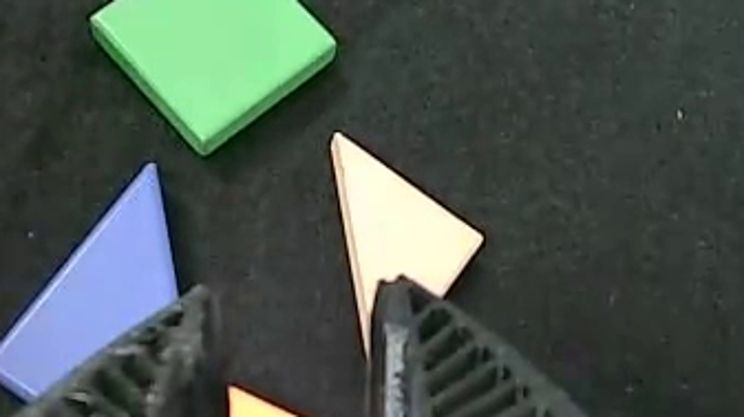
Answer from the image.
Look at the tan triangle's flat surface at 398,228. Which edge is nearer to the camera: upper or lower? lower
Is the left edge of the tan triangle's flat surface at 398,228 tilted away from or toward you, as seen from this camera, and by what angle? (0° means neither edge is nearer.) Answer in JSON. {"direction": "toward", "degrees": 11}
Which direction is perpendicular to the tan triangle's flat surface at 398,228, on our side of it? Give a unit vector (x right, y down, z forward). x=0.15, y=-0.32, z=-0.94
